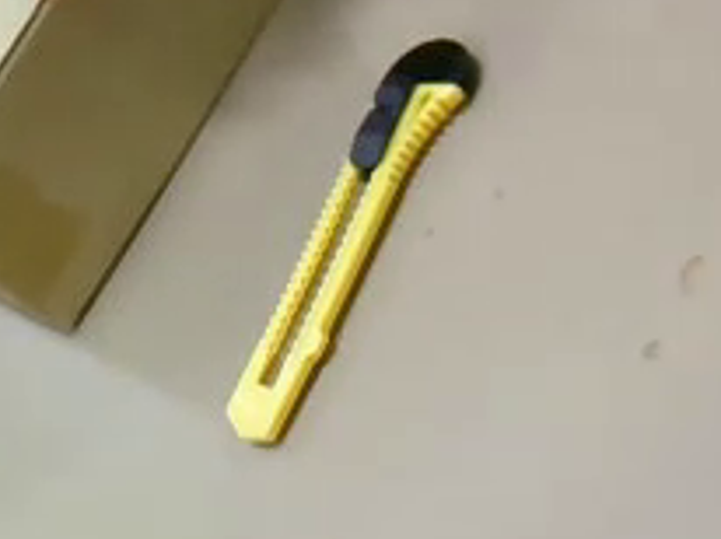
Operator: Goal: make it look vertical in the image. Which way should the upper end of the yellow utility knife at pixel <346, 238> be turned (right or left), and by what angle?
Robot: turn it left by 26°
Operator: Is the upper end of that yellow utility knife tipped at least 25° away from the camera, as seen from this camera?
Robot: no
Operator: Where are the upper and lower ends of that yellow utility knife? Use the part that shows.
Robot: <439, 32> and <244, 440>
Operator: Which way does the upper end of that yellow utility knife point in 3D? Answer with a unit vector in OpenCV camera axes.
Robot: [0.44, -0.87, 0.22]
